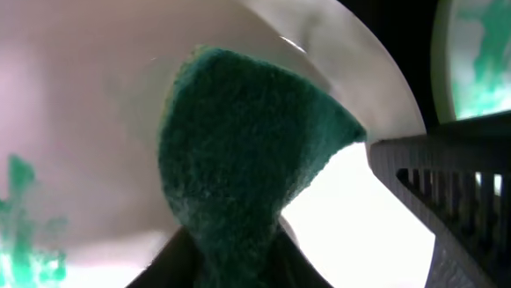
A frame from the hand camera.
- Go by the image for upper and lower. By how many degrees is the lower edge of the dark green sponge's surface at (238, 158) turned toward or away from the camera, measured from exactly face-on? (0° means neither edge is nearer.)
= Away by 4 deg
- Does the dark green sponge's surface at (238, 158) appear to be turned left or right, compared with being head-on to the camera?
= Right
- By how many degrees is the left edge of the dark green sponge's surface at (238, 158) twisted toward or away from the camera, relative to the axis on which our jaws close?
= Toward by 8 deg
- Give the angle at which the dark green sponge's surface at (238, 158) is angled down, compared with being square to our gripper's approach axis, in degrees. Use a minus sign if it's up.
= -28
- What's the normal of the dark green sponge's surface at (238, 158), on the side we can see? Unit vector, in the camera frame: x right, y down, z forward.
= (0.22, 0.02, -0.98)
